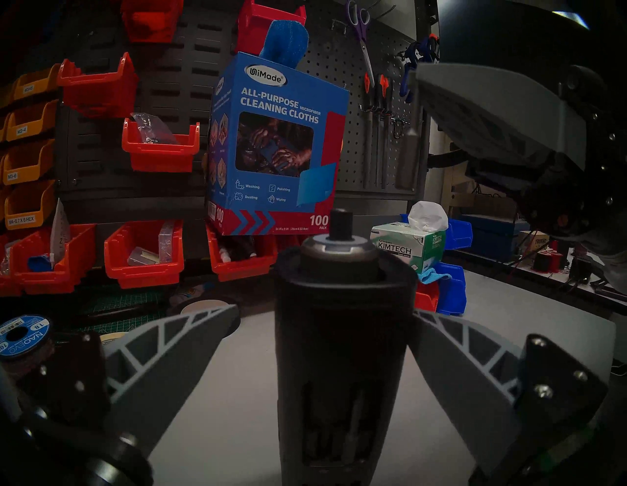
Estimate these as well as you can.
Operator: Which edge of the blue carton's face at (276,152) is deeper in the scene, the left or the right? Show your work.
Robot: Normal (right, down, forward): x=0.53, y=0.28, z=-0.80
Result: the right edge
